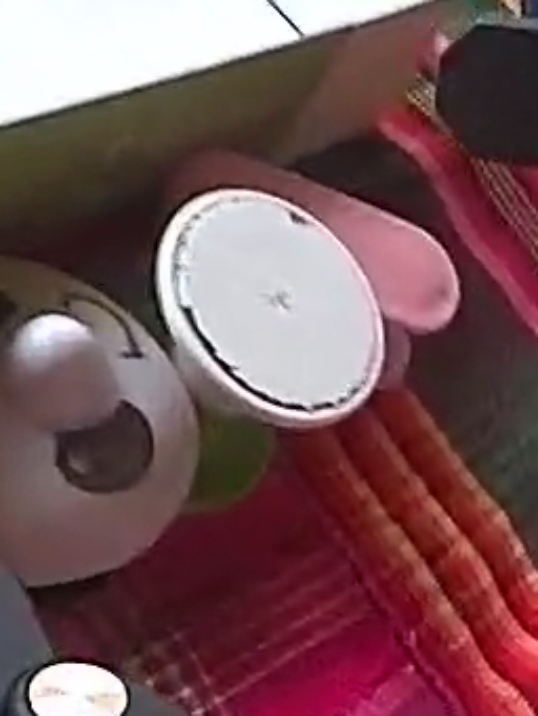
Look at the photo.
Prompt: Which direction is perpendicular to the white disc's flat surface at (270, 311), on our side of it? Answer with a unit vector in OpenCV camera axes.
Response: x=0.45, y=-0.54, z=-0.71

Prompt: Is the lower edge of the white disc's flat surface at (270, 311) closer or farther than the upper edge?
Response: Closer.

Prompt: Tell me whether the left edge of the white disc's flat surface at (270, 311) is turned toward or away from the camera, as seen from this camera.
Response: Toward the camera.

